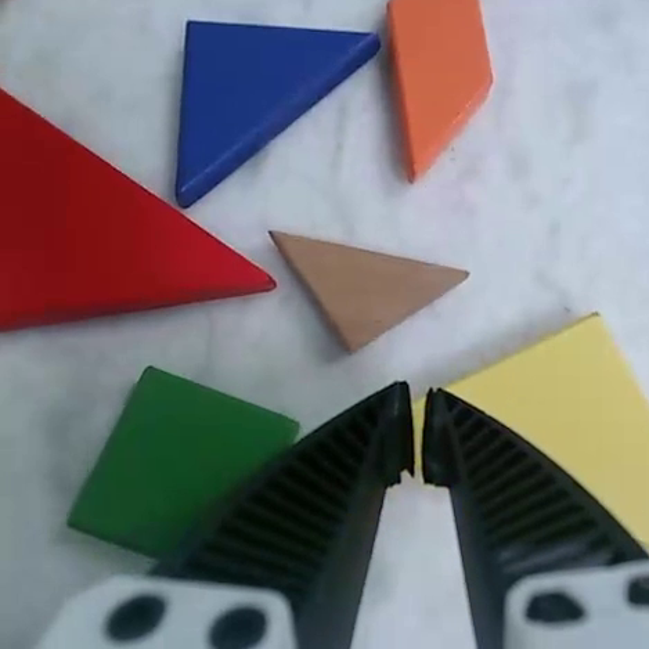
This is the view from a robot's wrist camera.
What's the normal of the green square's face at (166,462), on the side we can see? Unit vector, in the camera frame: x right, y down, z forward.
(-0.09, -0.20, -0.97)
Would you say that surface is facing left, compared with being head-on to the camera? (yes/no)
yes
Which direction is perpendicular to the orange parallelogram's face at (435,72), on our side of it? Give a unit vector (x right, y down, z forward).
(-0.07, -0.20, -0.98)
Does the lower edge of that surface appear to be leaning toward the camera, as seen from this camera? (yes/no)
yes
